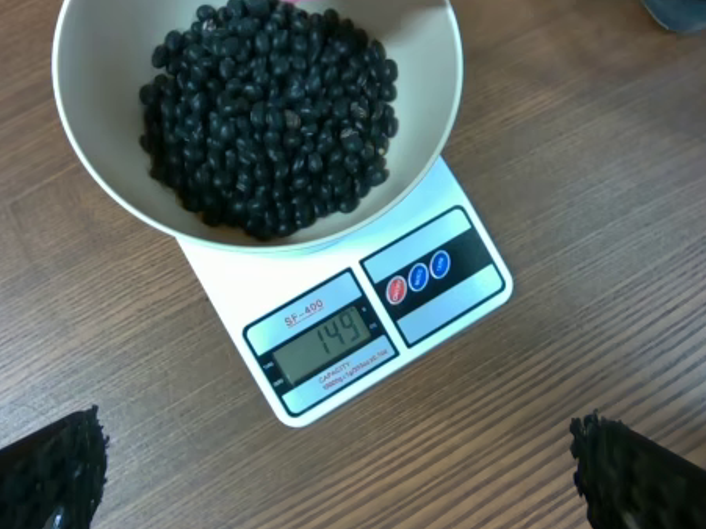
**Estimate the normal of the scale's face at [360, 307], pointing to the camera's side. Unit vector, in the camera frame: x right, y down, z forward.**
x=0.13, y=-0.06, z=-0.99

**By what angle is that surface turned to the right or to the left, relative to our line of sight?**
8 degrees to the right

